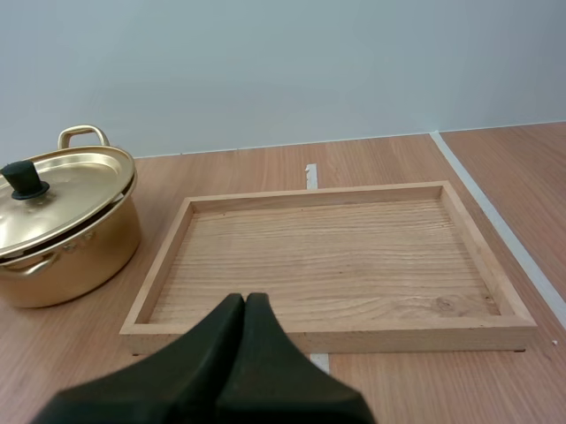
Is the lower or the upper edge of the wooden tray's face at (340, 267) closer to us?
the lower edge

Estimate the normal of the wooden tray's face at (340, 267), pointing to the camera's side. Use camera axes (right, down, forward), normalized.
(-0.12, -0.79, -0.61)

